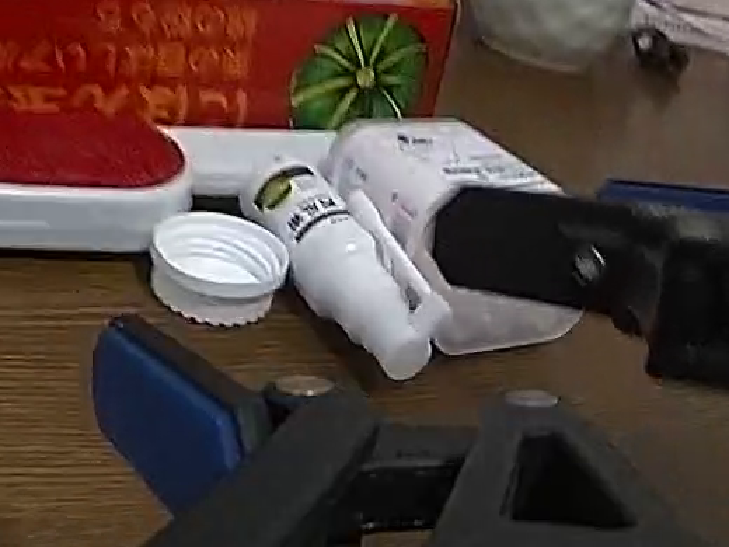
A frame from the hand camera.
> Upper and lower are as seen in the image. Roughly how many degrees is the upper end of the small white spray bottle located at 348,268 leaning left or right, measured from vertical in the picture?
36° left
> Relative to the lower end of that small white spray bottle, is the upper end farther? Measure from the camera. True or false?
True
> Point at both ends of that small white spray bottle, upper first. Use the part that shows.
272,166 and 421,371
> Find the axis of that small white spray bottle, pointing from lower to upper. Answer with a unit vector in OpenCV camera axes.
[-0.51, -0.64, 0.58]
